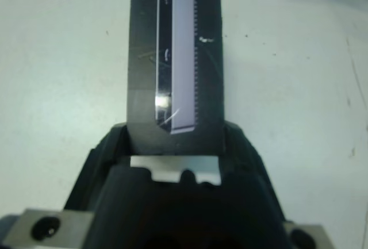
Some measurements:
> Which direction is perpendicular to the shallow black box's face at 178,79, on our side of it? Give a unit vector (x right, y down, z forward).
[0.00, -0.13, -0.99]
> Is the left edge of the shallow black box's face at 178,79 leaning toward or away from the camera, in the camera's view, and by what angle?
2° away.
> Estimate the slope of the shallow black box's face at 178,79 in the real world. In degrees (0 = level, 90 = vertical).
11°.
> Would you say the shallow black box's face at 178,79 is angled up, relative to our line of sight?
Yes.
